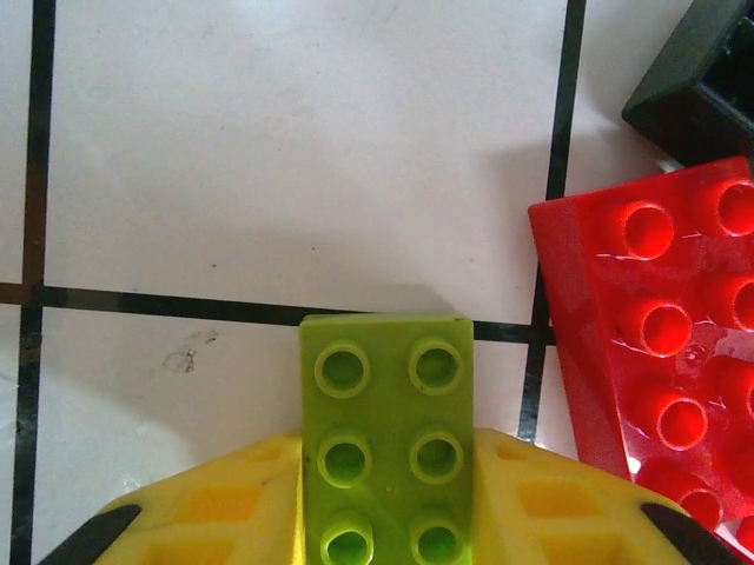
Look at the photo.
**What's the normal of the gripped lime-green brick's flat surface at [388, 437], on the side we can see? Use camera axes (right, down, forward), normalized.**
[0.07, 0.08, -0.99]

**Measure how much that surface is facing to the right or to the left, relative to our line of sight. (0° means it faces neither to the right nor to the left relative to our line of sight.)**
Right by 6°

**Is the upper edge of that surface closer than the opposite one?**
Yes

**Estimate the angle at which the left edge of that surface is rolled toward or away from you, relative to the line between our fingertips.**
Toward by 4°

